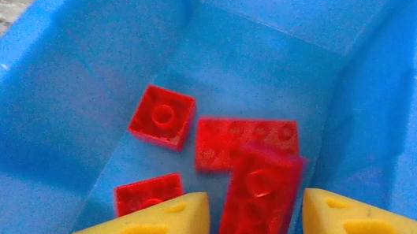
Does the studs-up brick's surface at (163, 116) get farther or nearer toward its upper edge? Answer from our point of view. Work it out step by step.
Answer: Normal (right, down, forward): x=-0.04, y=-0.28, z=-0.96
Result: farther
